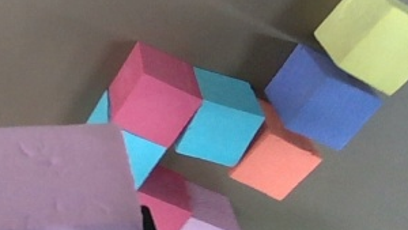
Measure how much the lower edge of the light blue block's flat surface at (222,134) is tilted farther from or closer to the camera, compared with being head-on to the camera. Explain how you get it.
Normal (right, down, forward): x=0.17, y=0.57, z=-0.80
Result: Farther from the camera by 38 degrees
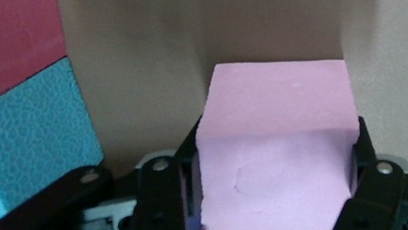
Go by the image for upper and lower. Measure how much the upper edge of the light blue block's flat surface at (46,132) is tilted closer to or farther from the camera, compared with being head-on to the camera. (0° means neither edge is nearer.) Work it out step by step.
Normal (right, down, forward): x=0.94, y=-0.13, z=-0.32
Result: Farther from the camera by 8 degrees
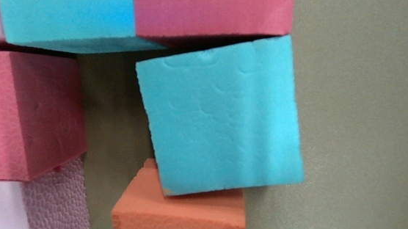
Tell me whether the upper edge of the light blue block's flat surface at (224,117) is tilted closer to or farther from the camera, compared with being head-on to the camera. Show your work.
Normal (right, down, forward): x=-0.13, y=0.15, z=-0.98
Result: Closer to the camera
